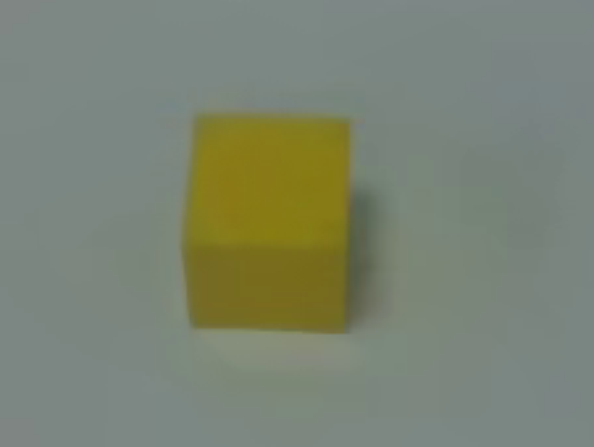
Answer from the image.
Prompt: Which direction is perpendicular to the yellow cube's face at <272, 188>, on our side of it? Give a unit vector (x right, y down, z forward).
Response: x=0.00, y=-0.59, z=-0.81

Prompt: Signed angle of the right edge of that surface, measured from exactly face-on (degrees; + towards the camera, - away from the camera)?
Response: 1

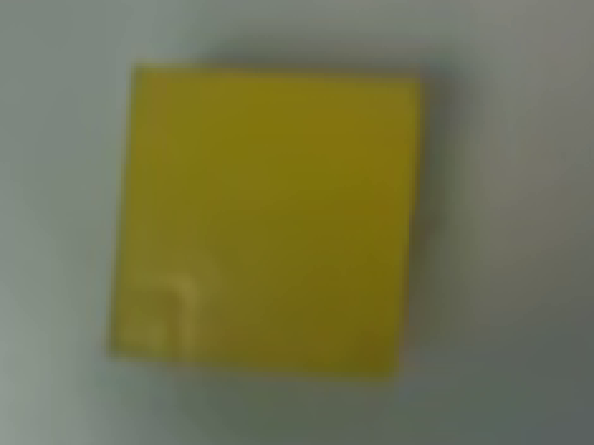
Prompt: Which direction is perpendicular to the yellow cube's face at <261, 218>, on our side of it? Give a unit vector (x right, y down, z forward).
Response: x=-0.02, y=-0.09, z=-1.00

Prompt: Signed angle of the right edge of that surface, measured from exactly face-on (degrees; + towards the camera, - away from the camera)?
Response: 2

